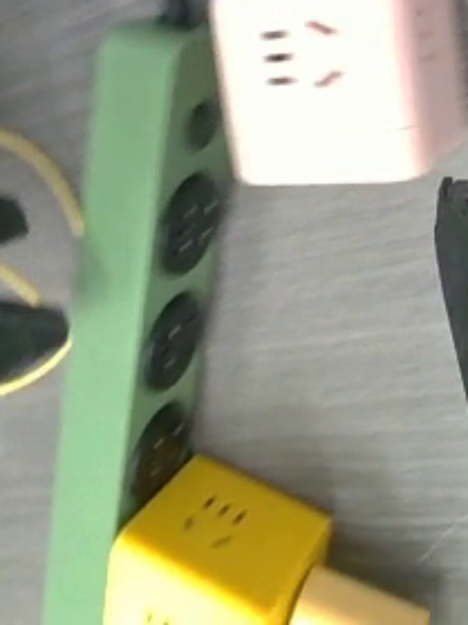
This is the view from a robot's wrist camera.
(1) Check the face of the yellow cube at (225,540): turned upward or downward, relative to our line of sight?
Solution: up
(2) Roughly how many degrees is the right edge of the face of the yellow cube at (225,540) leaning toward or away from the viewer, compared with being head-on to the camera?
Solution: 10 degrees away
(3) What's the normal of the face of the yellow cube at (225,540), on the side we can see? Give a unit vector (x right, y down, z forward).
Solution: [0.12, -0.85, -0.52]
